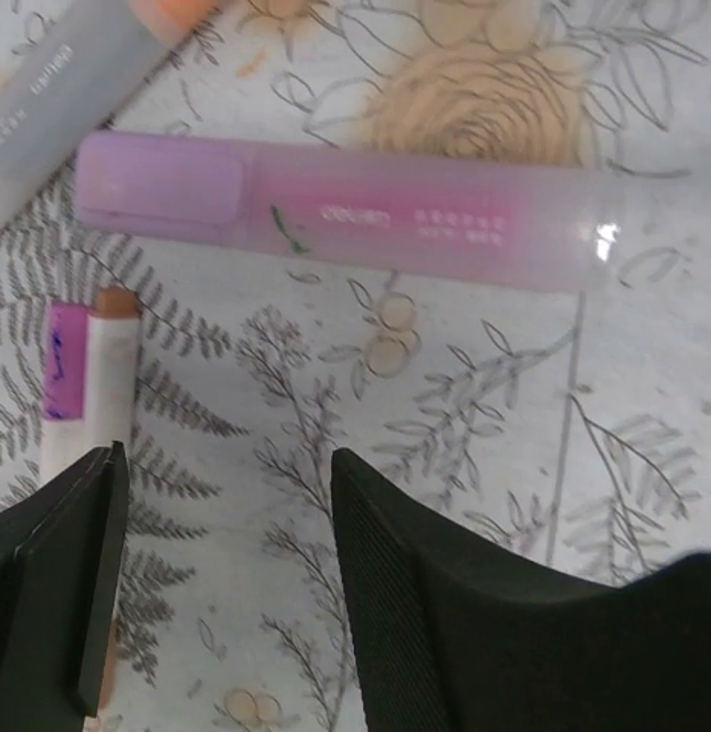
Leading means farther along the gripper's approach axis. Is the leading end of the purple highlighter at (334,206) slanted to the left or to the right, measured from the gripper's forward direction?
Left

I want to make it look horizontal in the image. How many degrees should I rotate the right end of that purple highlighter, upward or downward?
Turn it 8° up

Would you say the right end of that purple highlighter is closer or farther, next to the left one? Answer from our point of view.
Closer

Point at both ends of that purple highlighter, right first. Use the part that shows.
(614,243) and (76,172)

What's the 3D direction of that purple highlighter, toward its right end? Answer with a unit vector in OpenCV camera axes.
(0.98, 0.19, -0.08)

